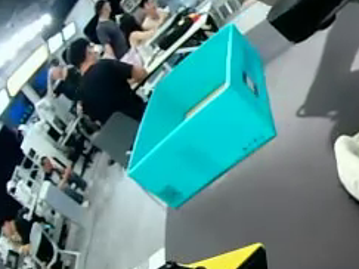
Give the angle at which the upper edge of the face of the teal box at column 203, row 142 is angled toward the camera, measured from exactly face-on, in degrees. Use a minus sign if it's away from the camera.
39
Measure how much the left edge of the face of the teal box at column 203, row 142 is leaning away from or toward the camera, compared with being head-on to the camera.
away from the camera by 1°
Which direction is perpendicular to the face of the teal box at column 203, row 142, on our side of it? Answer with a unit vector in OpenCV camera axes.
(-0.08, 0.61, -0.78)
